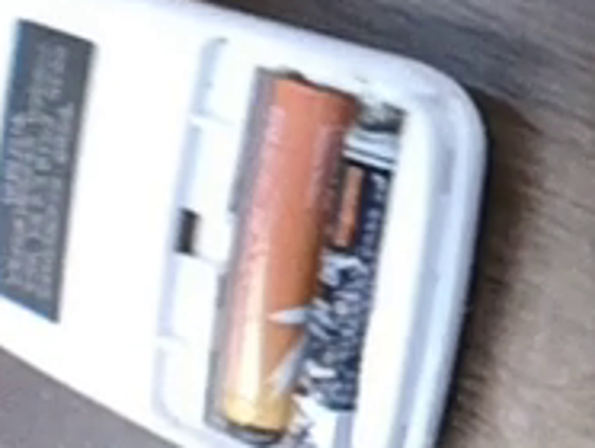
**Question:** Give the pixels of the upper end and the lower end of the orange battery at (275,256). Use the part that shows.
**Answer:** (306,78) and (253,436)

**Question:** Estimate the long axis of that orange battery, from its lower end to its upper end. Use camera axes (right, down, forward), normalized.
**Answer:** [0.18, -0.96, -0.21]

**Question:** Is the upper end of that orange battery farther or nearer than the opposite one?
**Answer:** nearer

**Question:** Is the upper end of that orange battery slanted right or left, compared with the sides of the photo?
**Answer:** right

